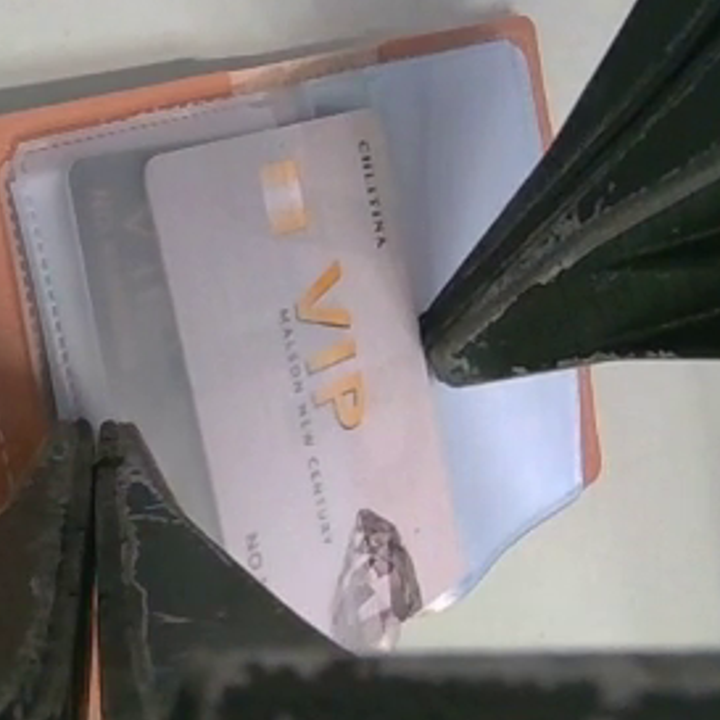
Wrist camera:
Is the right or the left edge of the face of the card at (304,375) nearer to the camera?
left

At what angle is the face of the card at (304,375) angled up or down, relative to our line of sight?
up by 1 degree

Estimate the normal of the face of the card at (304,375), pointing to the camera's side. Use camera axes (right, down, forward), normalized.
x=0.77, y=-0.02, z=-0.64

